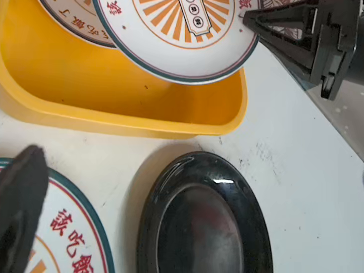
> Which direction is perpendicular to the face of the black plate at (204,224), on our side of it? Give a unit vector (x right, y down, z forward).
[0.55, -0.19, -0.81]
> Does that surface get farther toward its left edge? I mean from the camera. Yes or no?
no
